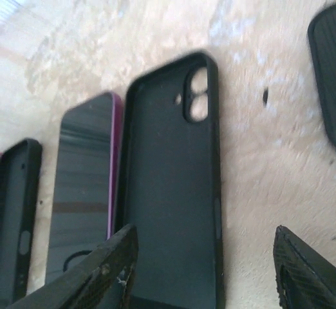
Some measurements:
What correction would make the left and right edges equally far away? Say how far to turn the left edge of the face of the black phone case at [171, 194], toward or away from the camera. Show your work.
Normal (right, down, forward): (-0.63, -0.22, -0.75)
Result: Turn it 38° toward the camera
